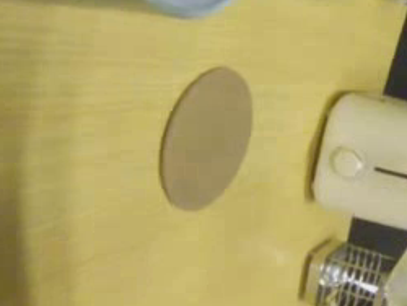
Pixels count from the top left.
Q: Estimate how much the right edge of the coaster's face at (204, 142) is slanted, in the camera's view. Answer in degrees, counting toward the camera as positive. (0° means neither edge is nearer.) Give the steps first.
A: Normal (right, down, forward): (0.78, 0.28, -0.55)
Result: -54
